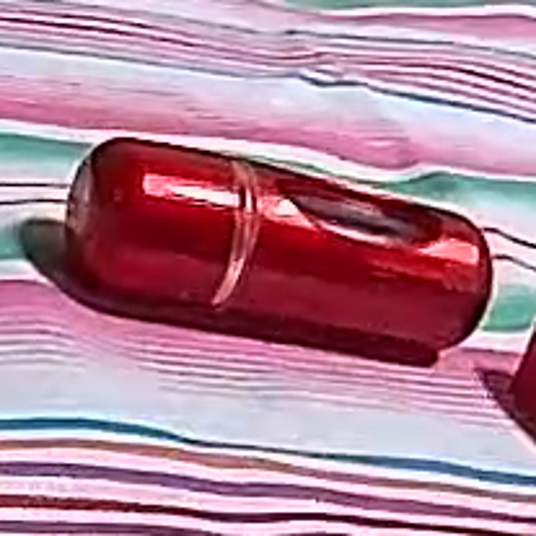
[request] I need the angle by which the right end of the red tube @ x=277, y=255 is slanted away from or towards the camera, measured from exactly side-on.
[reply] Away by 24 degrees.
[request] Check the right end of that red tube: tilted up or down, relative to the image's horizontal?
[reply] Down.
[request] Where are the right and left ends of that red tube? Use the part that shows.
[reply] x=488, y=301 and x=66, y=214
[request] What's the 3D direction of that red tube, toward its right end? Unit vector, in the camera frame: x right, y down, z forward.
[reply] (0.91, 0.17, 0.39)
